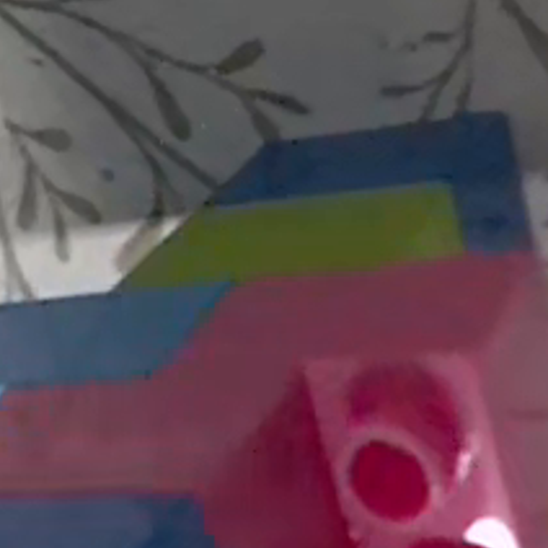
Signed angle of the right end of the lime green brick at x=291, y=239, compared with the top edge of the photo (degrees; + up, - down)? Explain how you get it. Ends: right x=461, y=215; left x=120, y=264
Result: 8
